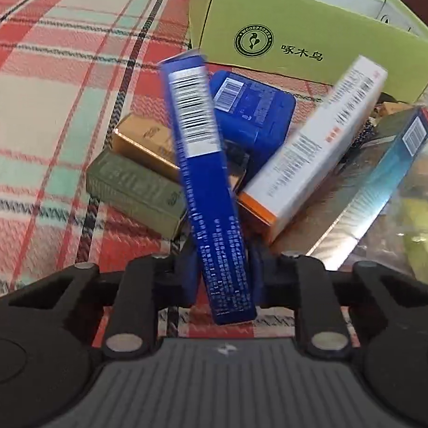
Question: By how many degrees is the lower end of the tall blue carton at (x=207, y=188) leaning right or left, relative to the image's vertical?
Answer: right by 11 deg

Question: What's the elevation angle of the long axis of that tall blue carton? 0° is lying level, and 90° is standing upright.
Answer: 33 deg

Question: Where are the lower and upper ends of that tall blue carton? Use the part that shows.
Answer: (x=236, y=323) and (x=181, y=53)

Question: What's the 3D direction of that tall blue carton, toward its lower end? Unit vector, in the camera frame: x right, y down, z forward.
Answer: x=0.20, y=0.97, z=0.10

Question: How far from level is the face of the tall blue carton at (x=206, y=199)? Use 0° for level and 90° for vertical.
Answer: 42 deg

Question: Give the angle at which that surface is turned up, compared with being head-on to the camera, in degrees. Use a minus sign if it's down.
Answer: -4

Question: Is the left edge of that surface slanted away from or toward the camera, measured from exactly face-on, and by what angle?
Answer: away by 4 deg

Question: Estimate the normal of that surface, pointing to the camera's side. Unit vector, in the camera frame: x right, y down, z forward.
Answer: x=-0.04, y=0.11, z=-0.99

